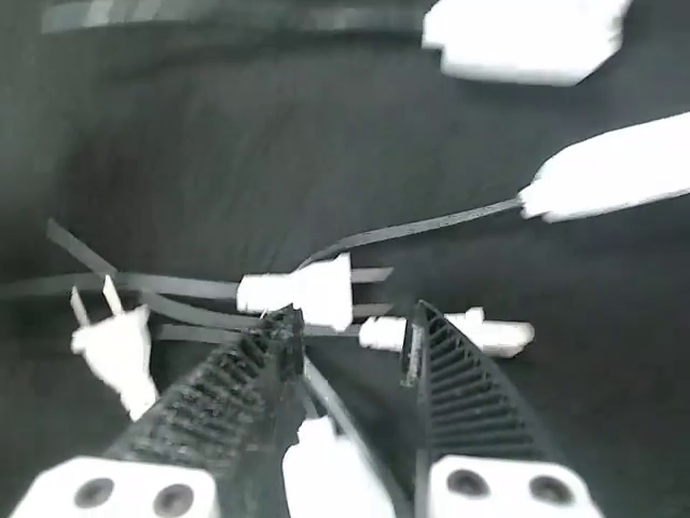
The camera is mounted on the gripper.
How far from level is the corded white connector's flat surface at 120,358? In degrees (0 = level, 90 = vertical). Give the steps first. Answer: Normal (right, down, forward): [0.02, -0.07, -1.00]
Up: [-0.08, 0.02, -1.00]
Result: 8 deg
